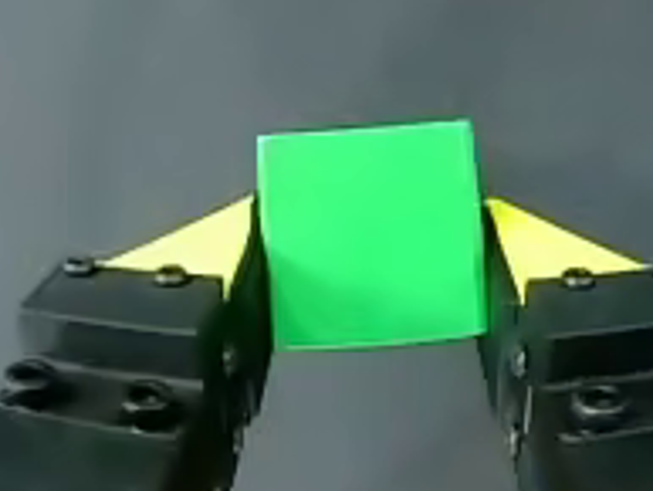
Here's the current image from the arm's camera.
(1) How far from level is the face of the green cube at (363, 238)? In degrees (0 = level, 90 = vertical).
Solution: 2°
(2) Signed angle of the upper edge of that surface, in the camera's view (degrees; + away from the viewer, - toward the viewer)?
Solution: -10
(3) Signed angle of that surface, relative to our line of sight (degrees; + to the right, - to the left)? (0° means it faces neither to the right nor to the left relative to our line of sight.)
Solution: -3
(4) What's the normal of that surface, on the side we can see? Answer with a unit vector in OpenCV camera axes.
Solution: [-0.10, 0.17, -0.98]
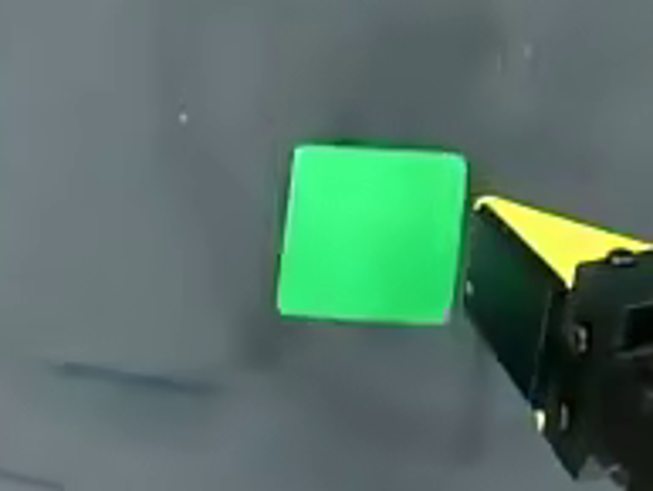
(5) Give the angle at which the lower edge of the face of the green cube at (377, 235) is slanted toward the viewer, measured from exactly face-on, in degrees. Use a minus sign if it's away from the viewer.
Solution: -7
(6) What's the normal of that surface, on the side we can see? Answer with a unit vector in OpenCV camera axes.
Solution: [-0.02, 0.13, -0.99]
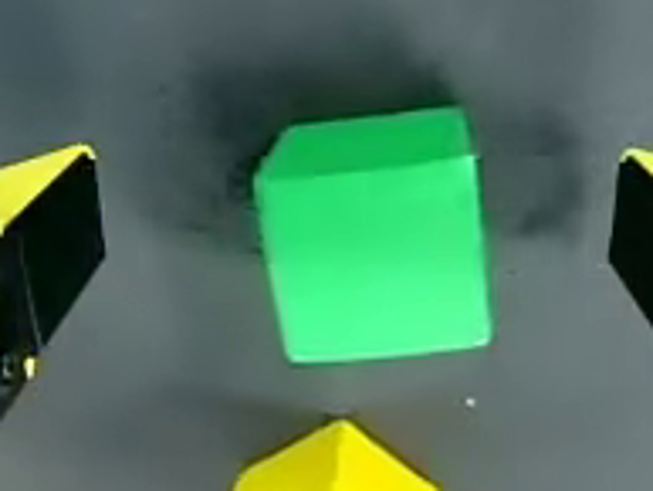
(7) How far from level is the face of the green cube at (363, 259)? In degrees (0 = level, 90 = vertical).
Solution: 1°
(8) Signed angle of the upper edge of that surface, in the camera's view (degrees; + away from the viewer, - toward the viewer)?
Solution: -26
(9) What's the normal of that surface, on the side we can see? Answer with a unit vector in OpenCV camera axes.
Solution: [-0.09, 0.42, -0.90]
